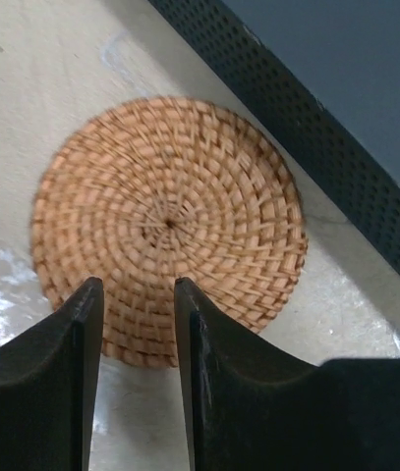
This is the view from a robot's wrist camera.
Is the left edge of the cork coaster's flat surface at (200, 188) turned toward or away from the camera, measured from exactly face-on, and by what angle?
3 degrees toward the camera

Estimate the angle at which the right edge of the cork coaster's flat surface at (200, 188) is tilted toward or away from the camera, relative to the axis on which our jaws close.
4 degrees toward the camera

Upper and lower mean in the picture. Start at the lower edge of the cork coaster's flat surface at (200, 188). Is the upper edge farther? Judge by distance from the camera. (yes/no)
Yes

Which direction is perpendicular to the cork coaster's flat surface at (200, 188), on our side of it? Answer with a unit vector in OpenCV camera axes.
(0.05, -0.16, -0.99)

